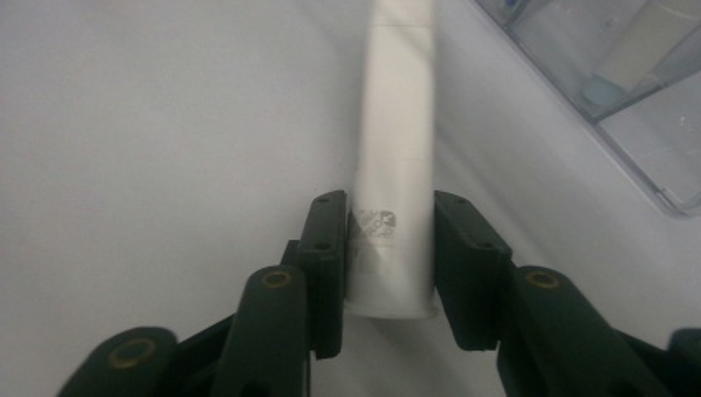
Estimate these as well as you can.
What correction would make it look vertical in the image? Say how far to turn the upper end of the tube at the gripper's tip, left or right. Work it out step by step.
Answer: Ends: upper [402, 0]; lower [387, 318]
Result: Turn it left by 3°.
